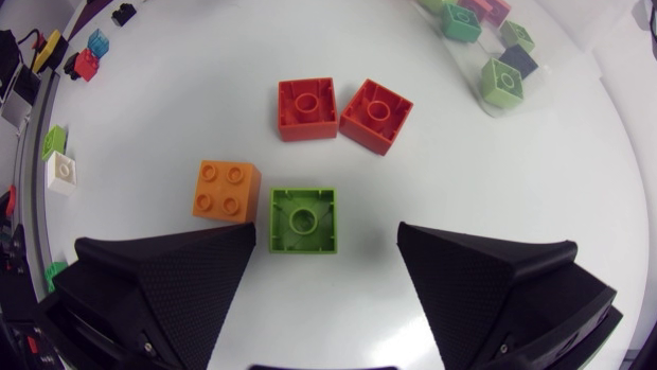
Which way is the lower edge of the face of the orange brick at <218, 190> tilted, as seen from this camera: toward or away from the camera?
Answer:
toward
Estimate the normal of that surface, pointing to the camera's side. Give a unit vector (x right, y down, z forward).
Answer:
x=0.01, y=-0.23, z=-0.97
